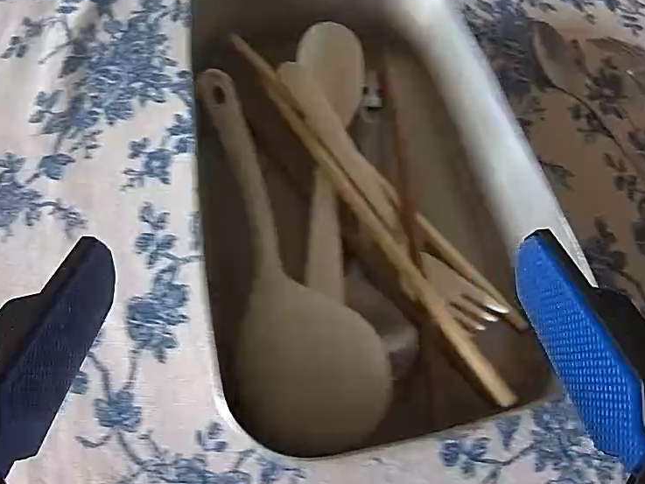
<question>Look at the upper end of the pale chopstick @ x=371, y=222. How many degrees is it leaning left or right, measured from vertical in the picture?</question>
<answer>37° left</answer>
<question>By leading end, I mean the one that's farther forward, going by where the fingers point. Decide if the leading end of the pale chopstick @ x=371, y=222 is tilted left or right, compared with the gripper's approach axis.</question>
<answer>Left</answer>
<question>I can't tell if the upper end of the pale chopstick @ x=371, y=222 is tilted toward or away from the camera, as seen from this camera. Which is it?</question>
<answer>Away</answer>
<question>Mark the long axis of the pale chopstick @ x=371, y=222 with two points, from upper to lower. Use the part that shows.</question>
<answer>x=233, y=33 and x=511, y=406</answer>
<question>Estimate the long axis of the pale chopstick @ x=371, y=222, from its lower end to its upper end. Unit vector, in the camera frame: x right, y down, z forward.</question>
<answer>x=-0.50, y=-0.76, z=0.41</answer>
